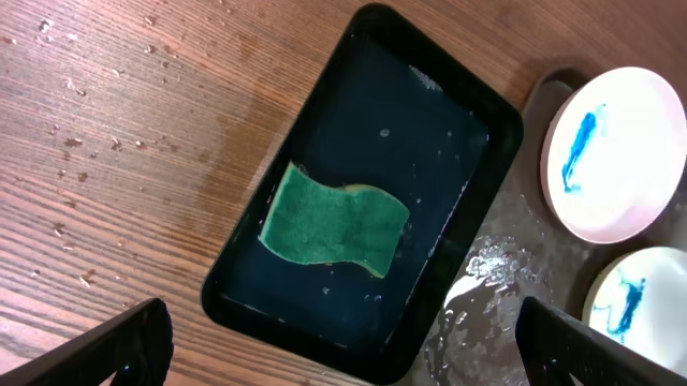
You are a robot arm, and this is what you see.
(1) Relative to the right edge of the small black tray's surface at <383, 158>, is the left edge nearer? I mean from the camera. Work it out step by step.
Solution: Normal (right, down, forward): [0.29, 0.06, -0.96]
Result: yes
